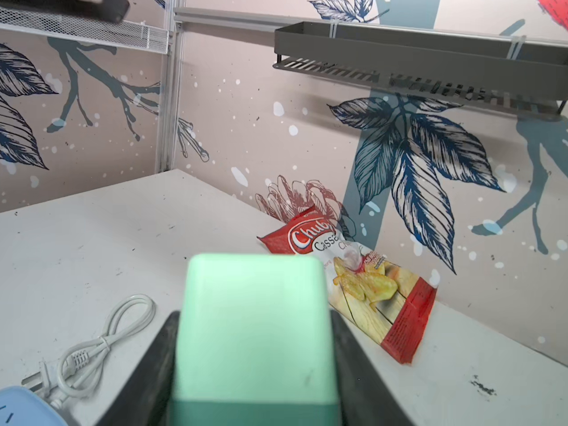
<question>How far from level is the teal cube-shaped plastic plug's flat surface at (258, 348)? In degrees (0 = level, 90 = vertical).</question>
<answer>40 degrees</answer>
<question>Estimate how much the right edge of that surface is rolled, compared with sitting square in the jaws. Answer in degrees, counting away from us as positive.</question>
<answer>2</answer>
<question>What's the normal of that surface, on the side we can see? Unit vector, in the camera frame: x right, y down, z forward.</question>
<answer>x=0.12, y=-0.39, z=-0.91</answer>
